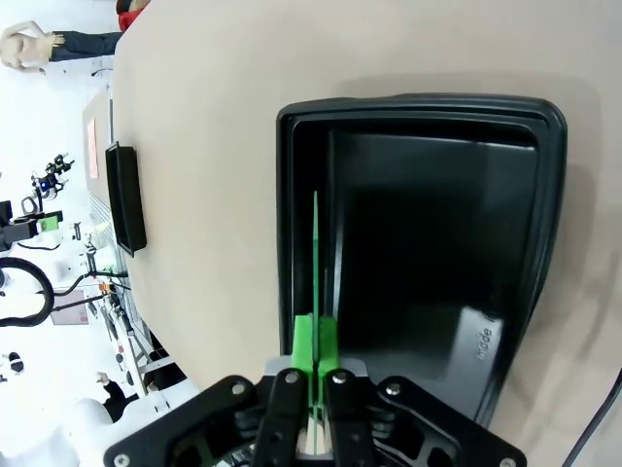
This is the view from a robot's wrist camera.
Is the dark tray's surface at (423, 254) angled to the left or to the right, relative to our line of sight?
left
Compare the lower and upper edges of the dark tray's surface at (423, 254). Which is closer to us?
upper
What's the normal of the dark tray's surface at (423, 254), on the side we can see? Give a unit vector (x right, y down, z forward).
[-0.73, 0.18, -0.66]
